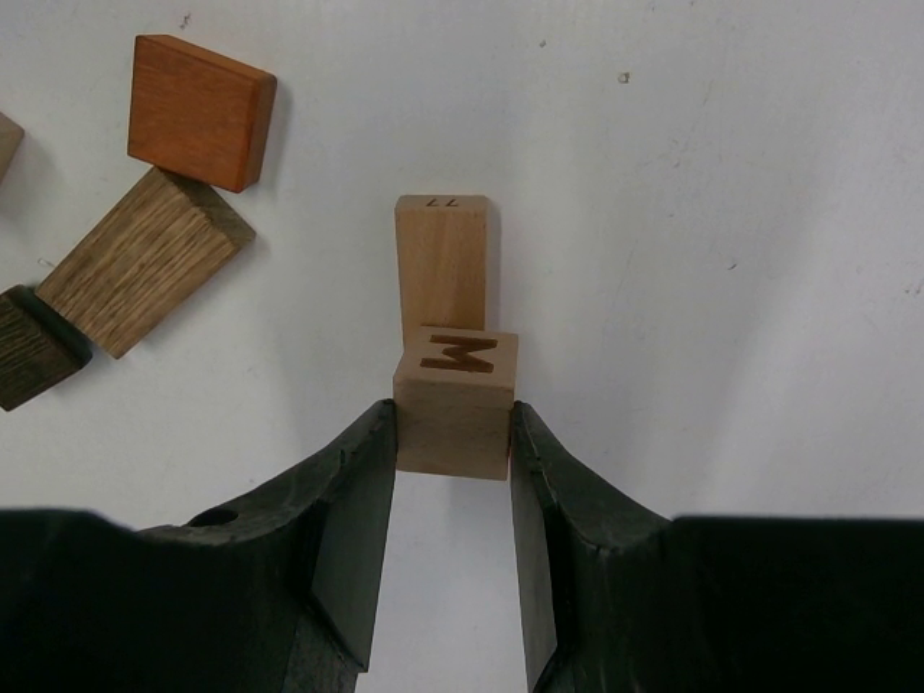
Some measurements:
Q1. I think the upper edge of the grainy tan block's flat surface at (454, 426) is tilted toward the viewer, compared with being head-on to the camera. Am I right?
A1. Yep.

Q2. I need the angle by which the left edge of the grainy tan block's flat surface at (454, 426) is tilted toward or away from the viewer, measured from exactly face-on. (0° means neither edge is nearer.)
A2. 7° away.

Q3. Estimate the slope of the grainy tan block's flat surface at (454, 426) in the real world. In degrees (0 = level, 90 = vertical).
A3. 2°.

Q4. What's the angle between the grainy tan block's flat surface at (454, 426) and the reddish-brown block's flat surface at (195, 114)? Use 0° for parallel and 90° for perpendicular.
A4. 4°.

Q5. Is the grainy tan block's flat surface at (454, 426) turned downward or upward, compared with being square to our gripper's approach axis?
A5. Up.

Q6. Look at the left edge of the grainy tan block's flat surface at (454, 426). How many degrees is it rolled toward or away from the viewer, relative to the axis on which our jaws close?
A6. 3° away.

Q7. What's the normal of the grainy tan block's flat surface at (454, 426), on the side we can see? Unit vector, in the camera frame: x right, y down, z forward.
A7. x=-0.08, y=0.49, z=-0.87

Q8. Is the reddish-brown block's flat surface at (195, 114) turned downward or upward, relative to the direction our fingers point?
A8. Up.

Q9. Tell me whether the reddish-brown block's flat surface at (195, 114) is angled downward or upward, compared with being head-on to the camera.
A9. Down.

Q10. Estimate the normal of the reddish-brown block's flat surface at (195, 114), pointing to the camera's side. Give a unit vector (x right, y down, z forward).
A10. x=-0.02, y=0.49, z=-0.87

